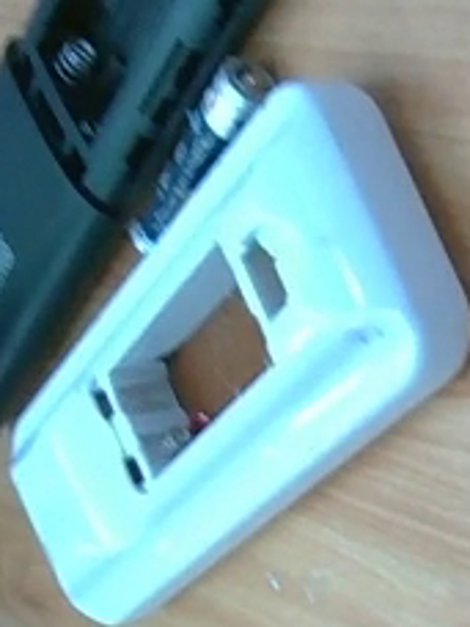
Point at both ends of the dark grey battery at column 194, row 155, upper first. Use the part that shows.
column 254, row 60 and column 136, row 248
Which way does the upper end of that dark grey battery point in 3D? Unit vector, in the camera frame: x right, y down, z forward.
(0.44, -0.57, -0.70)
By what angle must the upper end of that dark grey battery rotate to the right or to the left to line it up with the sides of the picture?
Turn it 32 degrees left
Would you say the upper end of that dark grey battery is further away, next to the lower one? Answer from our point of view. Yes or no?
No
